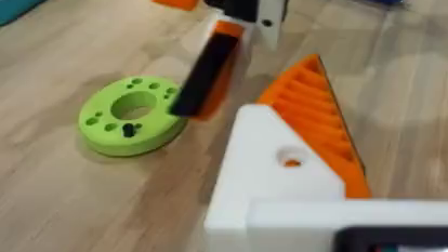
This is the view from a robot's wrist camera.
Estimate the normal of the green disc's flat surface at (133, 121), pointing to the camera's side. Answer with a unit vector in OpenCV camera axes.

(-0.11, -0.68, -0.73)

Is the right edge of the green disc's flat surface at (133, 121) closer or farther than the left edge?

Closer.

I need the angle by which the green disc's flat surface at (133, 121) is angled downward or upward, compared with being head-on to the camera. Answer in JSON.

{"direction": "up", "degrees": 45}

